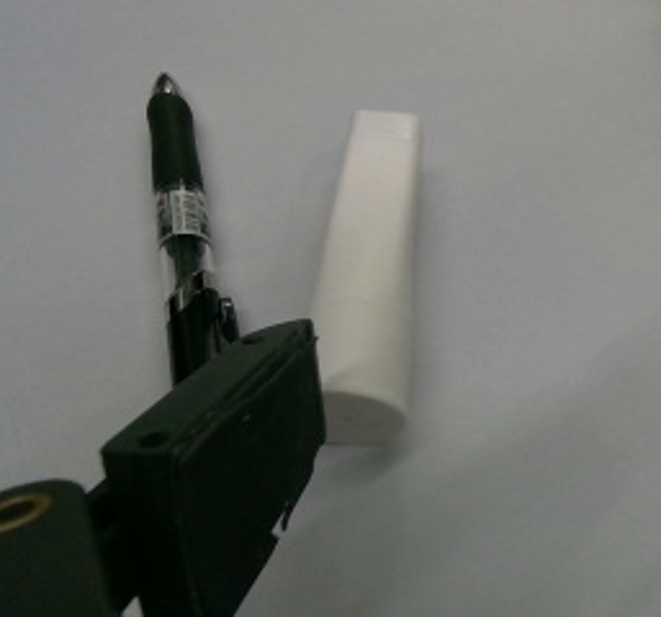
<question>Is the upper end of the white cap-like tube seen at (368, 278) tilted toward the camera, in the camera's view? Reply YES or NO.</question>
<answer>NO</answer>
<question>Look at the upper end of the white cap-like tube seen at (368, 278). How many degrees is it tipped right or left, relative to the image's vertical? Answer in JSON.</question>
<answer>{"direction": "right", "degrees": 4}</answer>
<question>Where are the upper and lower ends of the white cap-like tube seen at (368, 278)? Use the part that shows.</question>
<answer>(381, 110) and (356, 443)</answer>
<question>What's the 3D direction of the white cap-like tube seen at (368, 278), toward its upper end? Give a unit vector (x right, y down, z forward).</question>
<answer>(0.09, -0.82, 0.57)</answer>
